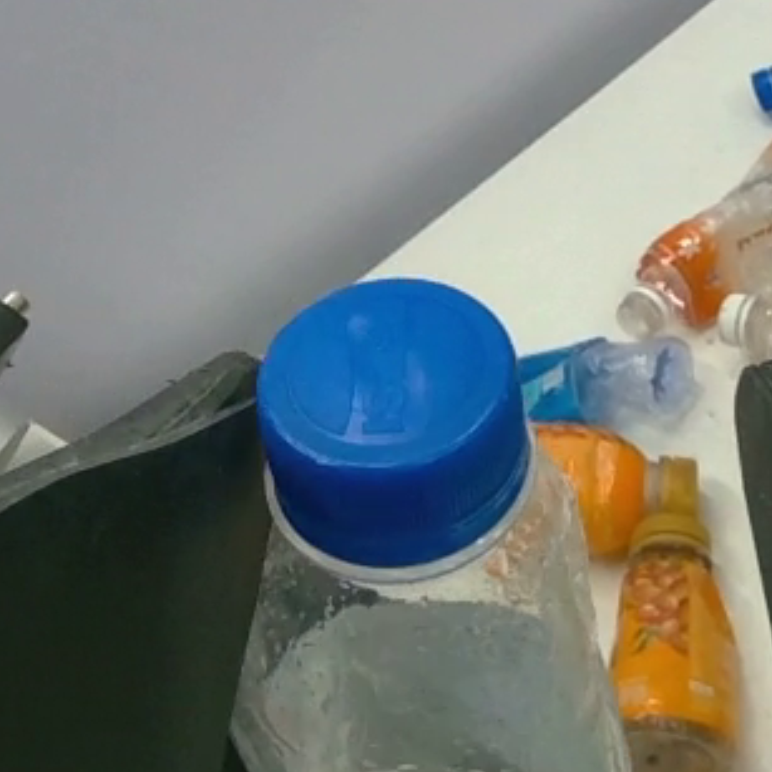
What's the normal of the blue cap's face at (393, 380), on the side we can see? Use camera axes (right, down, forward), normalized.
[-0.14, -0.62, -0.77]

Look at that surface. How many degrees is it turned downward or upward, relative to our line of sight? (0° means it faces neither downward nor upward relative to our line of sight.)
Upward by 39 degrees

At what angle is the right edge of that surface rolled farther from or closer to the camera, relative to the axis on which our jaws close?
Closer to the camera by 3 degrees

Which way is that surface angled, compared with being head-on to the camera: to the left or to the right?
To the left

